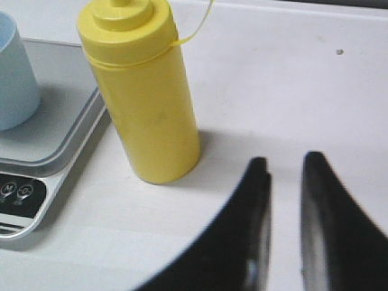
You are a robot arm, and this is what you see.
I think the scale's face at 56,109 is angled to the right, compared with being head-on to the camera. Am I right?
No

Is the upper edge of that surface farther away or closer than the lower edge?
Farther away

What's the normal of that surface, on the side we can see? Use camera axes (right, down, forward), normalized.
(-0.15, -0.58, -0.80)

